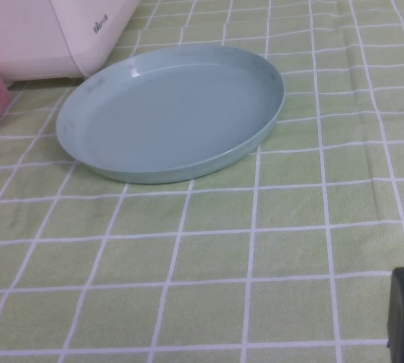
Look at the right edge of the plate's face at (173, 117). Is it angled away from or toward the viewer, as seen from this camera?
Toward the viewer
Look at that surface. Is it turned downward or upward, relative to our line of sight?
Upward
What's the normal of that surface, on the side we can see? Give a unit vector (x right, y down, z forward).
x=-0.20, y=-0.72, z=-0.66
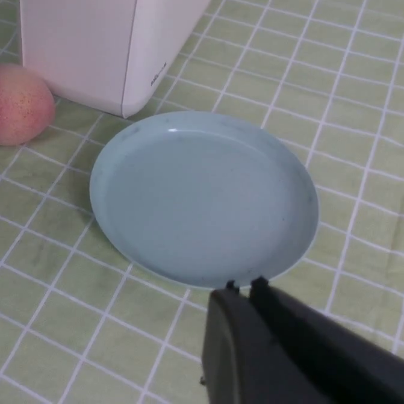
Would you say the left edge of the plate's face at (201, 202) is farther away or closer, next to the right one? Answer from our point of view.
Closer
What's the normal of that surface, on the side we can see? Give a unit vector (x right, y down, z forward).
x=0.17, y=-0.58, z=-0.80
